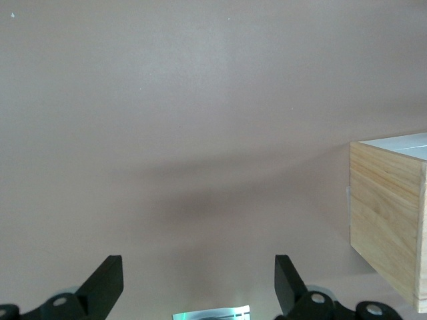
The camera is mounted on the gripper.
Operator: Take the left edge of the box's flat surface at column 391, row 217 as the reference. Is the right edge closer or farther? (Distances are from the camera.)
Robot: Closer.
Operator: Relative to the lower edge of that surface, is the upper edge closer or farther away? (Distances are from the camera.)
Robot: Closer.
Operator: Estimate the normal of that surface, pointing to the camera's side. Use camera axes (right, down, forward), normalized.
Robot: [-0.99, 0.13, -0.01]
